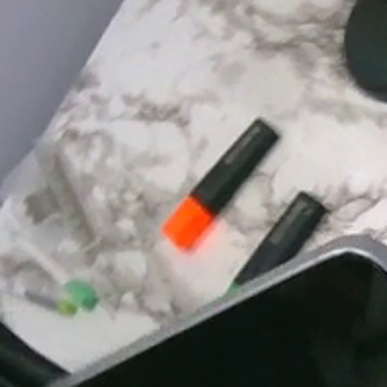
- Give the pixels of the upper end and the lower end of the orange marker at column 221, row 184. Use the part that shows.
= column 270, row 126 and column 171, row 242
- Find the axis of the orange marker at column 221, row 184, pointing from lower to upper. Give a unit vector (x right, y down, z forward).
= (0.64, -0.76, -0.11)
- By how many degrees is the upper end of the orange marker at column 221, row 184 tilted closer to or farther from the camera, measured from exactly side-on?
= 4 degrees closer.
